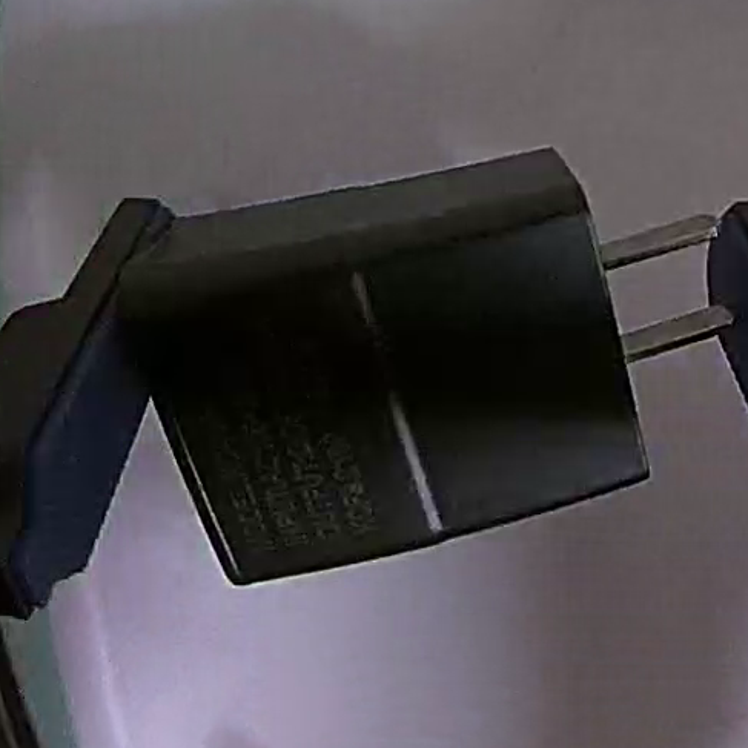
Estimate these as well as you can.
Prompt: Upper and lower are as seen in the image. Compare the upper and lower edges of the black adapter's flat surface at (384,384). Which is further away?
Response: lower

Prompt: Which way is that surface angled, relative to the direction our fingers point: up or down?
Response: up

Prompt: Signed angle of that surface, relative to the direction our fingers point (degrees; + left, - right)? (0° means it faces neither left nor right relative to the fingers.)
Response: -4

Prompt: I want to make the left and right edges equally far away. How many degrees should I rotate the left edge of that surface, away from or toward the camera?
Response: turn it away from the camera by 1 degree

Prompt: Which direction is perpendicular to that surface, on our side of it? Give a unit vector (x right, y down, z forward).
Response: x=0.01, y=0.31, z=-0.95

